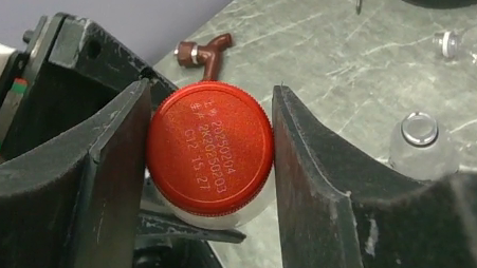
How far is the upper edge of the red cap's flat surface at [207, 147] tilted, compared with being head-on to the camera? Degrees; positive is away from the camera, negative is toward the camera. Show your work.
Normal (right, down, forward): x=0.01, y=-0.16, z=-0.99
Result: 8
